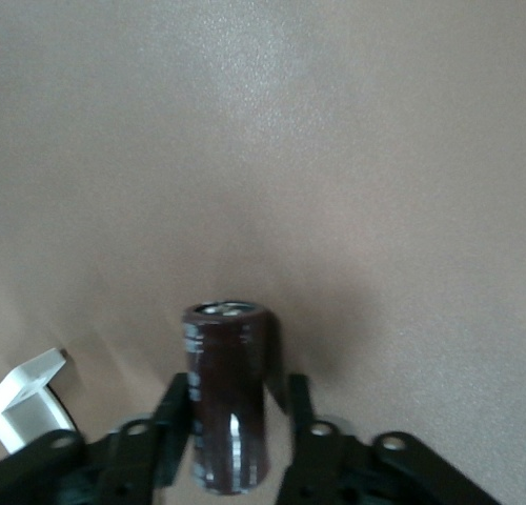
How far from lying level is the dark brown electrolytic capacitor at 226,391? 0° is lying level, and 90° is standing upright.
0 degrees
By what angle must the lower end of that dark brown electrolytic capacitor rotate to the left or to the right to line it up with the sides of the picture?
turn it left by 4 degrees
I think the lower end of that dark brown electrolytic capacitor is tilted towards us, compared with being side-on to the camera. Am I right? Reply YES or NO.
NO
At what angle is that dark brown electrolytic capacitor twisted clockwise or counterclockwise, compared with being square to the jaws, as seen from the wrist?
CCW by 2 degrees
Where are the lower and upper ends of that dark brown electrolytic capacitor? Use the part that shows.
233,494 and 221,301
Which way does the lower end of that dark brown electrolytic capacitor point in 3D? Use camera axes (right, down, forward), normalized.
x=0.05, y=1.00, z=0.08
